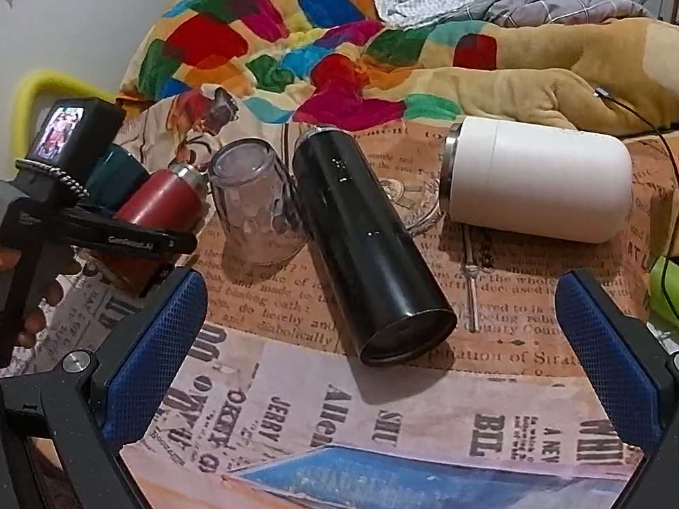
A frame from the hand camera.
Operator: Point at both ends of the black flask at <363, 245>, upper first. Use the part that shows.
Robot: <309, 132> and <419, 356>
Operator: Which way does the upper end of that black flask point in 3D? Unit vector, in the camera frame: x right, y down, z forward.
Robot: (-0.30, -0.72, 0.62)
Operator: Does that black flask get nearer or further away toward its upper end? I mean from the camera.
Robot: further away
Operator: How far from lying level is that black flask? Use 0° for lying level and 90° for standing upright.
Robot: 0°
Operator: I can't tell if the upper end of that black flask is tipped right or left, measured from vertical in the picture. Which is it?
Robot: left
